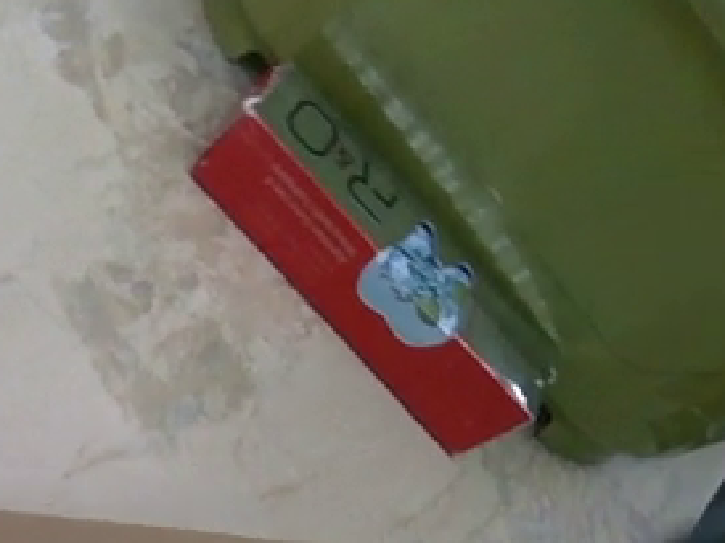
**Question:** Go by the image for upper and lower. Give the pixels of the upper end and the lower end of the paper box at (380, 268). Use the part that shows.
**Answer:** (238, 111) and (521, 428)

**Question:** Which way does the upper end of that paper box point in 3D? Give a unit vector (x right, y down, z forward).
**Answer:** (-0.65, -0.73, -0.21)

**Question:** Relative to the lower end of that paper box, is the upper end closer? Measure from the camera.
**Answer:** Yes

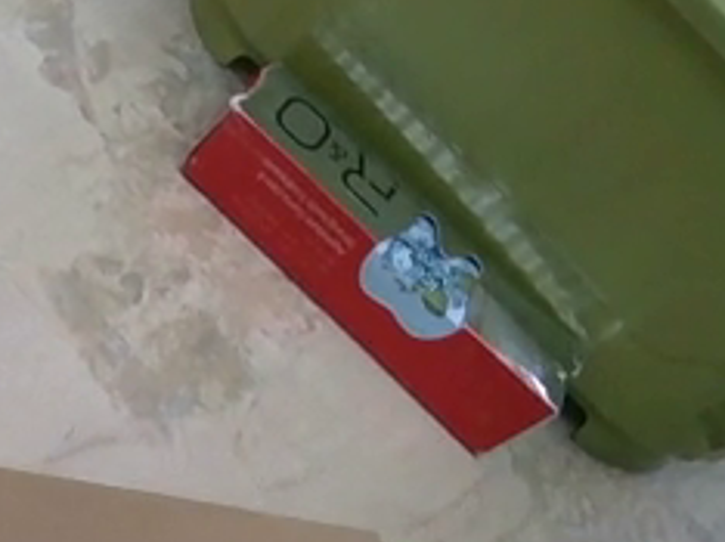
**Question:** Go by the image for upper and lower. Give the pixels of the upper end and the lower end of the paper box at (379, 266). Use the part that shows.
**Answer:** (230, 106) and (532, 431)

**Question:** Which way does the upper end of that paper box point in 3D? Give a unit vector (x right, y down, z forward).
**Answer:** (-0.66, -0.74, -0.13)

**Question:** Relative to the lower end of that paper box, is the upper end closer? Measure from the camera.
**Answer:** Yes

